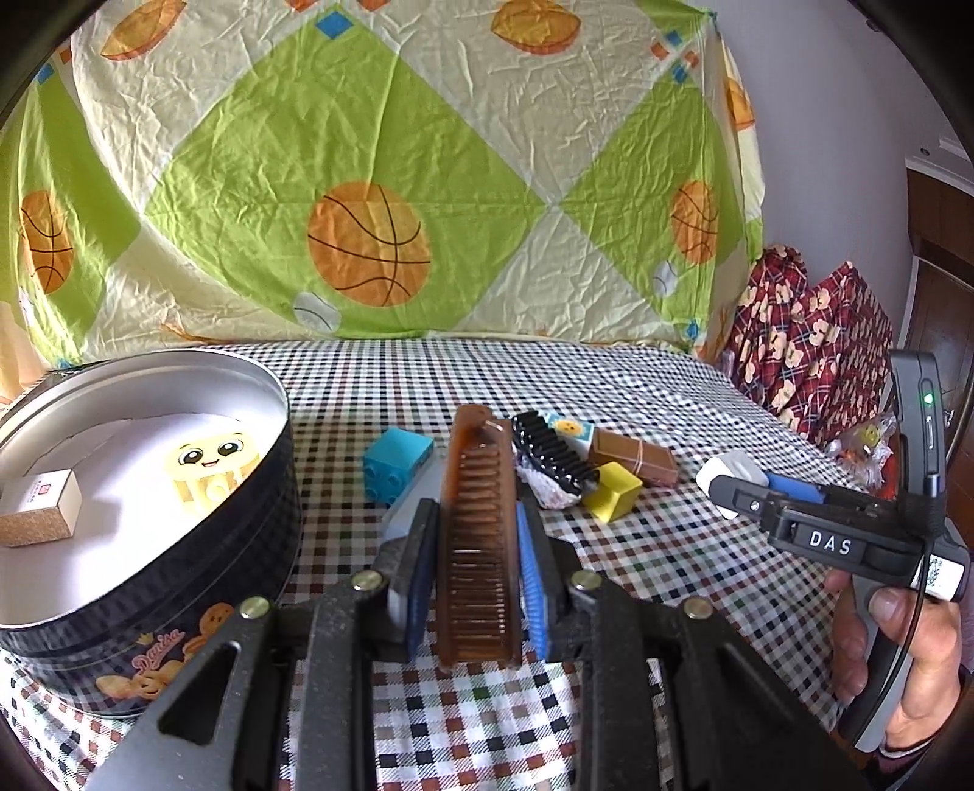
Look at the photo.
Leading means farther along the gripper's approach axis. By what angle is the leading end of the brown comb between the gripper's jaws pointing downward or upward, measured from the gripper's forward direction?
upward by 35°
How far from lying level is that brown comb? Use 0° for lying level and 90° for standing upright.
21°
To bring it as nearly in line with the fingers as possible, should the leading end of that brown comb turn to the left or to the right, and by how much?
turn it to the left by 1°
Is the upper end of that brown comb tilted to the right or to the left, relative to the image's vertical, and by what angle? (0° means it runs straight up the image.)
0°
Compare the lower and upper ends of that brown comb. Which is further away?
the upper end
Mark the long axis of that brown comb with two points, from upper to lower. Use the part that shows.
(479, 404) and (477, 667)
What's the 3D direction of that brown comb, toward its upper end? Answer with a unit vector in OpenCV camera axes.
[-0.01, -0.73, 0.68]
